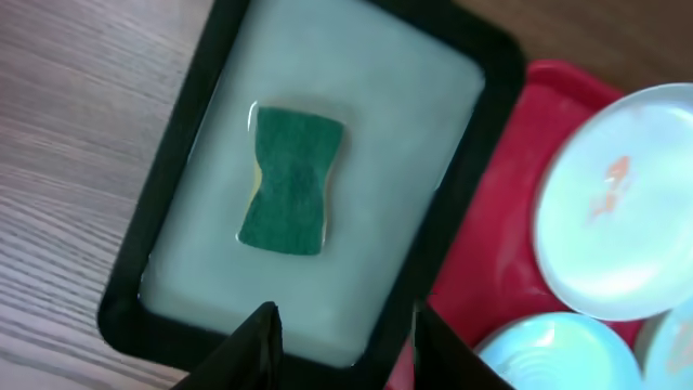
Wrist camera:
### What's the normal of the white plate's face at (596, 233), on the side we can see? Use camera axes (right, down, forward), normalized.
x=0.12, y=0.18, z=-0.98

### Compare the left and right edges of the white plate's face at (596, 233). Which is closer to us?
the left edge

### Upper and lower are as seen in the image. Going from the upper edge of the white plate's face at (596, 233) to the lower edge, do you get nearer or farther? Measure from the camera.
farther

